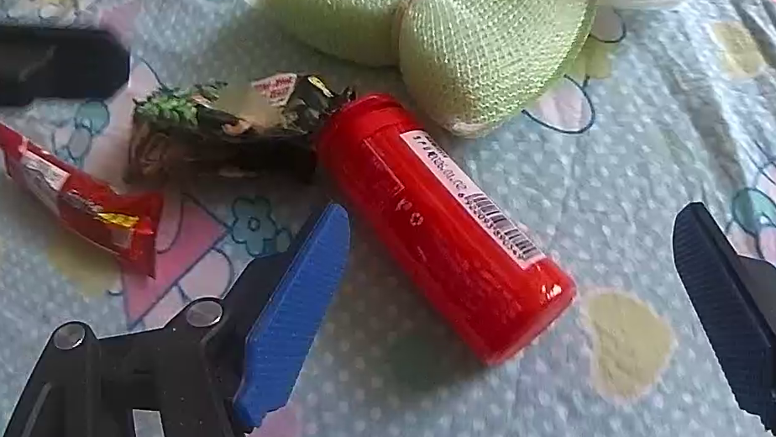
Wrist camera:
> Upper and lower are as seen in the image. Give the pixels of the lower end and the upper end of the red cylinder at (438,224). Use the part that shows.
(542,330) and (340,110)
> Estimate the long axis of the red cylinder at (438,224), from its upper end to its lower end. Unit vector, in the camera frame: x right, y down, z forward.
(0.59, 0.70, -0.41)
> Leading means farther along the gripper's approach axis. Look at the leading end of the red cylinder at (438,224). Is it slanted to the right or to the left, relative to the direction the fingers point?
To the left
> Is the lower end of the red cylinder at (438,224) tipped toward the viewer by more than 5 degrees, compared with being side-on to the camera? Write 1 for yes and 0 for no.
1
